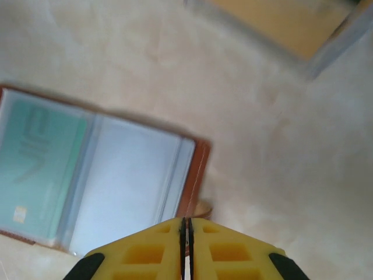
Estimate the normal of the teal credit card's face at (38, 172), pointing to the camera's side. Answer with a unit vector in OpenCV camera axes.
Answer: (-0.07, -0.04, -1.00)
